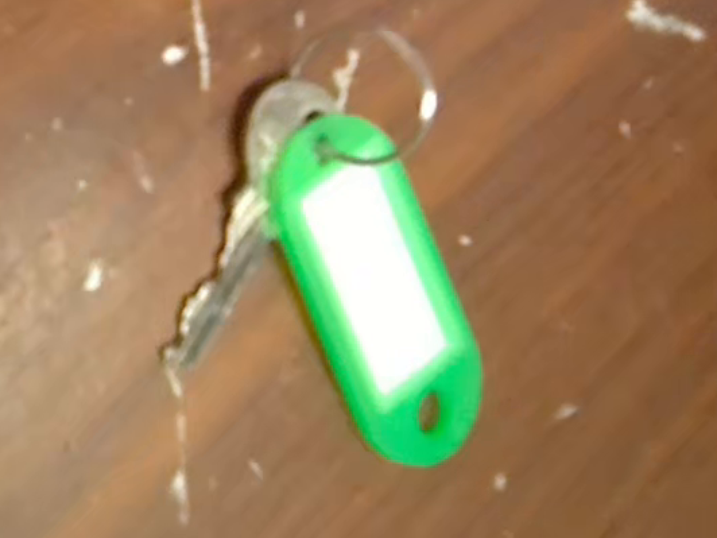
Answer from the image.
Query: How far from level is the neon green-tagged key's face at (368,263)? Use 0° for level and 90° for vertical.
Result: 1 degree
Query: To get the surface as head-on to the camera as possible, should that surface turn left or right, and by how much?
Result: turn it left by 48 degrees
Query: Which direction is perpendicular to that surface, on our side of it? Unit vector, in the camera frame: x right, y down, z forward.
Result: (0.73, 0.09, -0.67)
